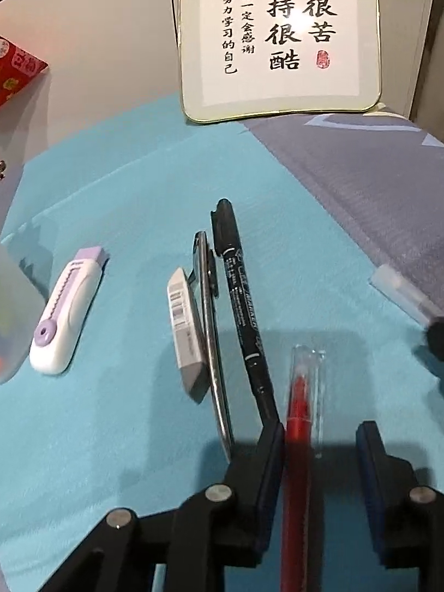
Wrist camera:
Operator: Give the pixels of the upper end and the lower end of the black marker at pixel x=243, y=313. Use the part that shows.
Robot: x=220, y=199 and x=272, y=425
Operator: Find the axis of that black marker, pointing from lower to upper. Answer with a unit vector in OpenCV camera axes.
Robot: x=-0.16, y=-0.78, z=0.60
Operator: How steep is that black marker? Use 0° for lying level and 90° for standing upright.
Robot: 2°
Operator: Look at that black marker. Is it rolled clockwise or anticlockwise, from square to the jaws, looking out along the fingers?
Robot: anticlockwise
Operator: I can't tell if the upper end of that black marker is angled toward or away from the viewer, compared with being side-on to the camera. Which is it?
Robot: away
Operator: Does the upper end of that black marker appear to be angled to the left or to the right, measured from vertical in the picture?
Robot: left
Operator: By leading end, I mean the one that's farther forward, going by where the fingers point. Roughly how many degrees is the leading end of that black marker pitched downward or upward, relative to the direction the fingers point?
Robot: 49° up
